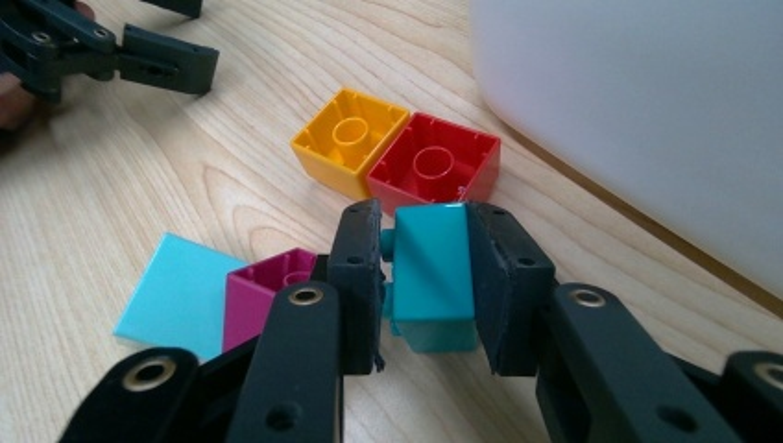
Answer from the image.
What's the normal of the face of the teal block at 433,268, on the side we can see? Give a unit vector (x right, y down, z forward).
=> x=-0.07, y=-0.48, z=-0.87
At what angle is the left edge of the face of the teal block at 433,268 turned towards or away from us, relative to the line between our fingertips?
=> 4° away from us
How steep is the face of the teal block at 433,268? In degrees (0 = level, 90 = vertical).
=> 8°
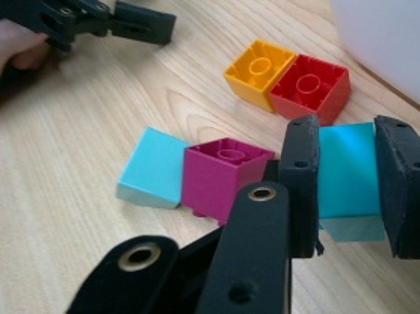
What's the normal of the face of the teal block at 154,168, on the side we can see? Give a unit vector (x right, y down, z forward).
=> x=0.21, y=-0.25, z=-0.94
